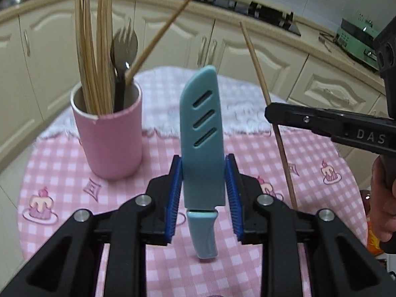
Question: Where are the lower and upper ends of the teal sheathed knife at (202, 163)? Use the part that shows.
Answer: (203, 259) and (201, 66)

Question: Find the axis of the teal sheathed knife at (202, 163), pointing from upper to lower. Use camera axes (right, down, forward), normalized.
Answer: x=0.01, y=0.92, z=0.38

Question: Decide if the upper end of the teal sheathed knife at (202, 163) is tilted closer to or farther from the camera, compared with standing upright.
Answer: Farther.

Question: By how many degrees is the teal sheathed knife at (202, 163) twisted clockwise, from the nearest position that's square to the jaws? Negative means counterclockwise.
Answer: -1

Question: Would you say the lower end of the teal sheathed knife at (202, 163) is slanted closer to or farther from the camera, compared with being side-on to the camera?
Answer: Farther.

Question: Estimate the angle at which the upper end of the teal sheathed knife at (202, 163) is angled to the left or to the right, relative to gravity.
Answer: 21 degrees left.

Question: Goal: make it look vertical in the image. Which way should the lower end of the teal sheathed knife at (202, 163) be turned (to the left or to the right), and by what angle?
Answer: 0 degrees.

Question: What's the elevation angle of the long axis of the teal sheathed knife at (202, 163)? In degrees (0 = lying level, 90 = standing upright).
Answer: 60 degrees.

